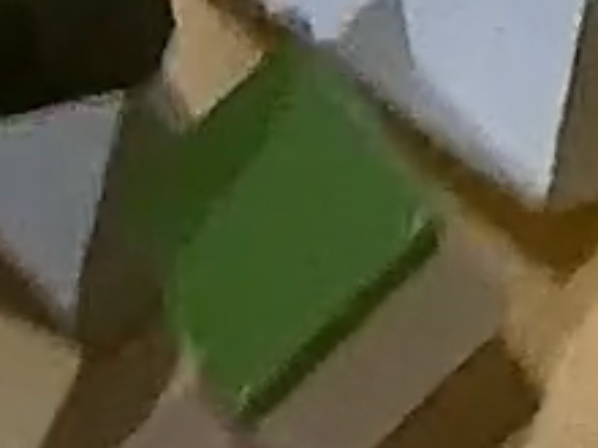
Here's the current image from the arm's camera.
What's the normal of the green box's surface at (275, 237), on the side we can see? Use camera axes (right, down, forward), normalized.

(-0.57, -0.47, -0.67)

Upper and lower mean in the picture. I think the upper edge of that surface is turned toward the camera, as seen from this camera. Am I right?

No.

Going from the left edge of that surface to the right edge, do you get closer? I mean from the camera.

Yes.

